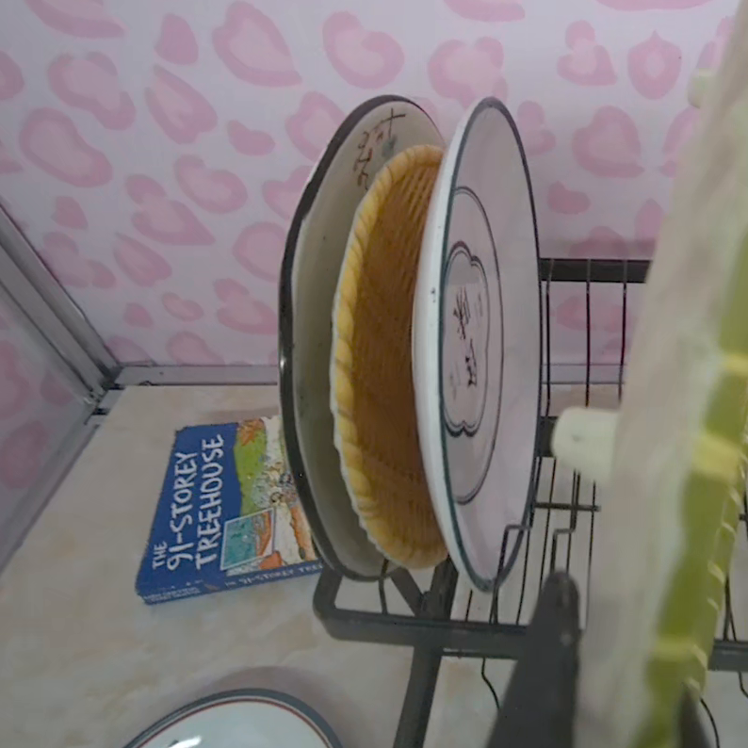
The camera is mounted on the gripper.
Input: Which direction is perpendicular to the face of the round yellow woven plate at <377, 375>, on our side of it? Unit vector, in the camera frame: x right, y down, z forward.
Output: [0.86, 0.01, -0.50]
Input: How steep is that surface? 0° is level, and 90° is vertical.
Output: 83°
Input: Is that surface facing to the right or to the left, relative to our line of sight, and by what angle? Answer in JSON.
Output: {"direction": "right", "degrees": 60}
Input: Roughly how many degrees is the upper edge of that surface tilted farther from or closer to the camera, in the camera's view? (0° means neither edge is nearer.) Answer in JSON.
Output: {"direction": "closer", "degrees": 1}
